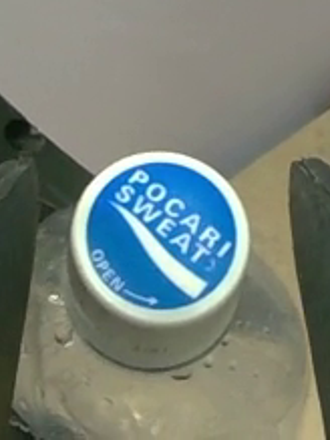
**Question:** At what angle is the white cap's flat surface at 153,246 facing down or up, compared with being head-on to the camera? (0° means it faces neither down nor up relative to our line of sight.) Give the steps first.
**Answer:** Normal (right, down, forward): x=0.05, y=-0.33, z=-0.94
Result: up by 18 degrees

